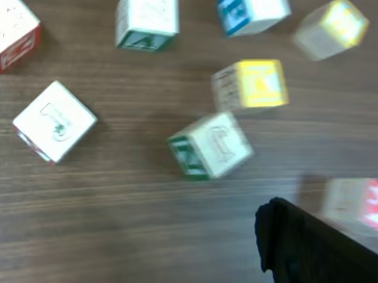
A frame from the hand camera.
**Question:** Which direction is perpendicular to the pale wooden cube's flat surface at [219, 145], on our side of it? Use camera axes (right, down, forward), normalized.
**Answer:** x=0.46, y=-0.07, z=-0.89

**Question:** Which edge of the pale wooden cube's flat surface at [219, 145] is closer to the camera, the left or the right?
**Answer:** Left.

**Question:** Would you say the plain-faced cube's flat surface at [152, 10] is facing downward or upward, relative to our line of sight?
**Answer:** Up.

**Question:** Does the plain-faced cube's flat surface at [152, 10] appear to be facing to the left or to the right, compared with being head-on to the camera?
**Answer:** Right.

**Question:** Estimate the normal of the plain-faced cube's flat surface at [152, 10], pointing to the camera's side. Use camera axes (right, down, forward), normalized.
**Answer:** x=0.45, y=-0.10, z=-0.89

